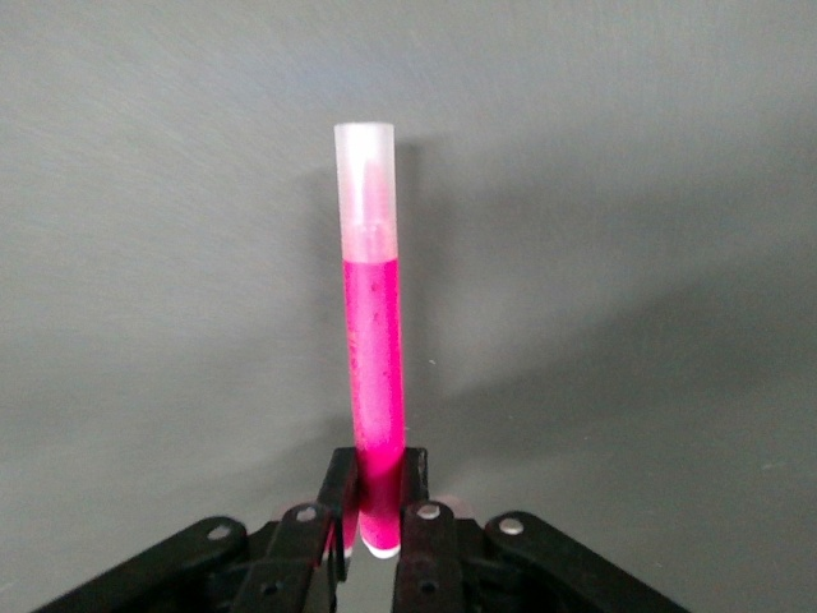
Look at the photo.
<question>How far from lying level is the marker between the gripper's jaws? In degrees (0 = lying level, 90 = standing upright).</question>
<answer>2 degrees</answer>
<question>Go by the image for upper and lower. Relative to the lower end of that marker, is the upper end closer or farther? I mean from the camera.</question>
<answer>closer</answer>
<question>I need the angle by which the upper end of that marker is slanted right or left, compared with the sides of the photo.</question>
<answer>3 degrees left</answer>
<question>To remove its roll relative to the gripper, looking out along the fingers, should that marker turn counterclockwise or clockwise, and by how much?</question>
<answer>0 degrees</answer>
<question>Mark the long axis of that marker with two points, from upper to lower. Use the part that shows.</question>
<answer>(364,123) and (384,557)</answer>
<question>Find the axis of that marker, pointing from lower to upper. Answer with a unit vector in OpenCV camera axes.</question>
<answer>(-0.03, -0.97, -0.24)</answer>
